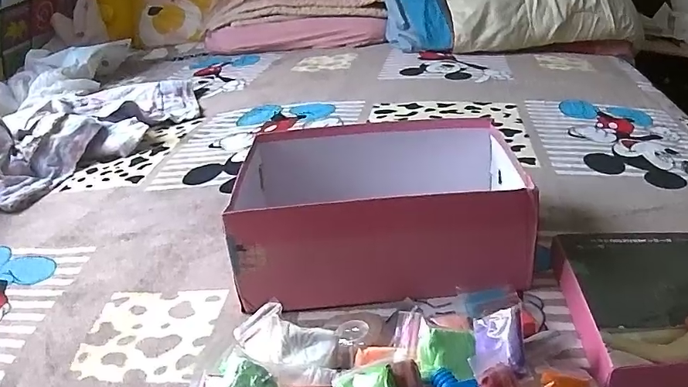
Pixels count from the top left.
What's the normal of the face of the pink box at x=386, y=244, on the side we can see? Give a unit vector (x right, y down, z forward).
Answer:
(-0.02, 0.41, -0.91)
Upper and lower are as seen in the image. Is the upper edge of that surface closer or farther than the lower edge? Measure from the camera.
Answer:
Closer
